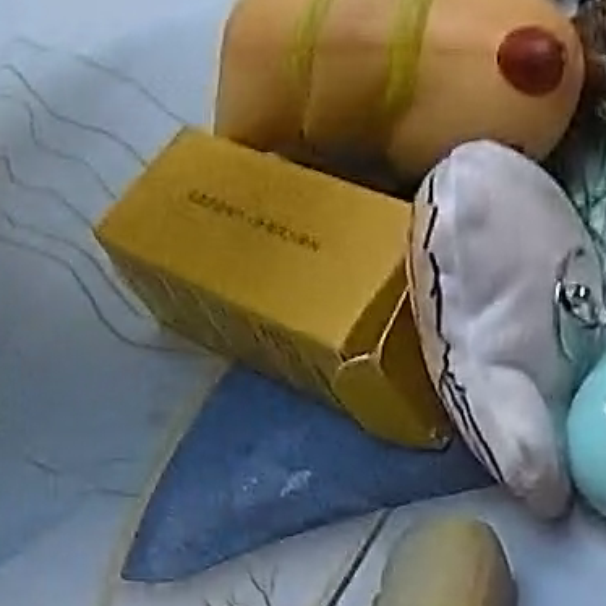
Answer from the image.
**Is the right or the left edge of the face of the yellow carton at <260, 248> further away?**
the left edge

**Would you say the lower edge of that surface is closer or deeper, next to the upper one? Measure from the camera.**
closer

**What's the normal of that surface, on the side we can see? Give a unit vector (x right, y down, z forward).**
x=-0.42, y=-0.50, z=-0.76

